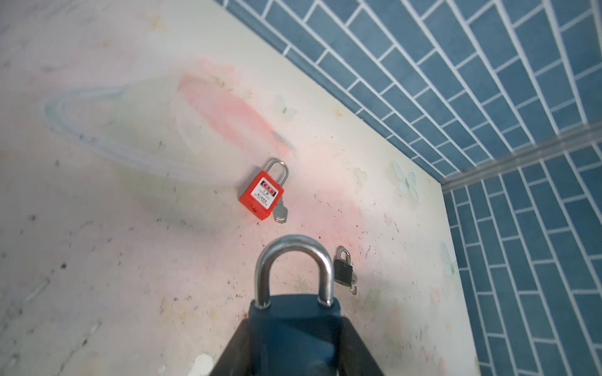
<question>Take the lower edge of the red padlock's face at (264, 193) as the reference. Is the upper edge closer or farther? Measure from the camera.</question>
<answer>farther</answer>
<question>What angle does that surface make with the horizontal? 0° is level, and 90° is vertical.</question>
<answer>1°</answer>
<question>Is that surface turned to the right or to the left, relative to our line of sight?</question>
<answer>right</answer>
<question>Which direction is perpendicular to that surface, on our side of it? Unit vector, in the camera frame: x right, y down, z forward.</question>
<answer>x=0.58, y=-0.36, z=-0.73</answer>
